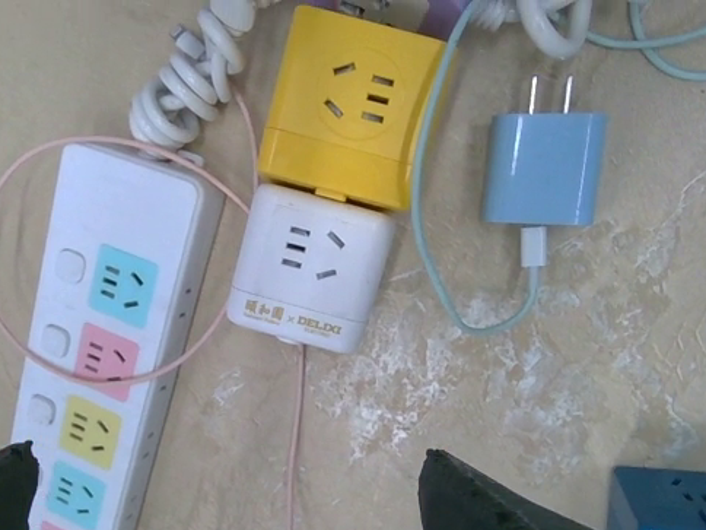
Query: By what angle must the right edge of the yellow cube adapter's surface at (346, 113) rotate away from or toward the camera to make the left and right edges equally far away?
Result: turn it 5° away from the camera
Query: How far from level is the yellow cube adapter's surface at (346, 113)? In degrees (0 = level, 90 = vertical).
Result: 6°
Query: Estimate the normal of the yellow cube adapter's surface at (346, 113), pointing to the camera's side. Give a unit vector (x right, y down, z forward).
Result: x=-0.08, y=0.10, z=-0.99
